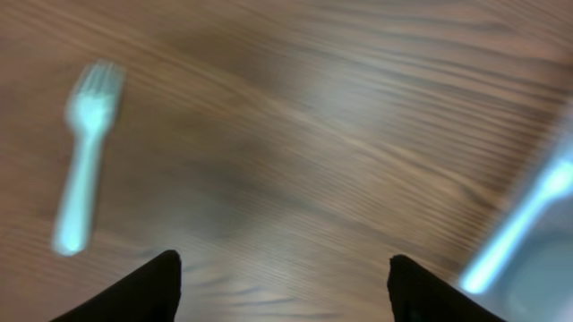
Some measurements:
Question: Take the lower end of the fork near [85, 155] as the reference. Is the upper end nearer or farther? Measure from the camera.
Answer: Nearer

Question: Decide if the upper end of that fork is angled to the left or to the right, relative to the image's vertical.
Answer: Right

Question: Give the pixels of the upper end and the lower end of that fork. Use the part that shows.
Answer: [100, 59] and [69, 255]

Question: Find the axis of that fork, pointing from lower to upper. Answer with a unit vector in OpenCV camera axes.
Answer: [0.29, -0.93, -0.20]

